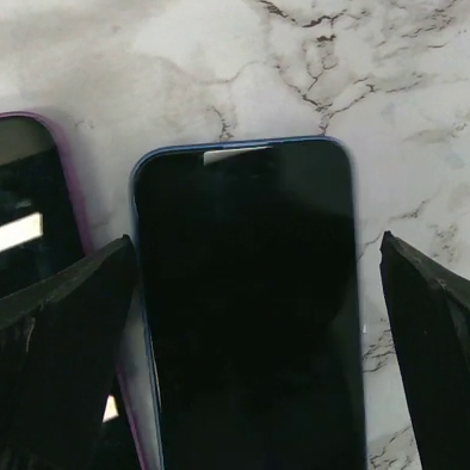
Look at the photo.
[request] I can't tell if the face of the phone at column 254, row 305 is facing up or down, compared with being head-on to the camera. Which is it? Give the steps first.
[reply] Normal (right, down, forward): (0.15, 0.16, -0.98)
Result: Down.
